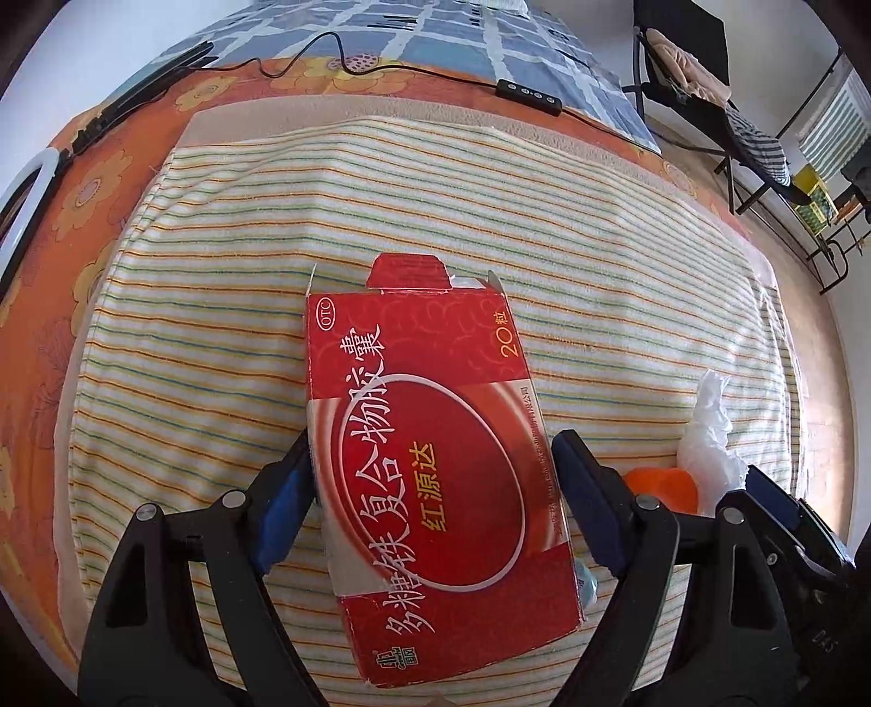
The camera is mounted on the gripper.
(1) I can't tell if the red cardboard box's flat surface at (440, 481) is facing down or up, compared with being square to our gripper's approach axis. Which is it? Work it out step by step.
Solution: Normal (right, down, forward): [0.19, -0.39, -0.90]
Fingers: [-0.01, -0.29, 0.96]
Result: Up.
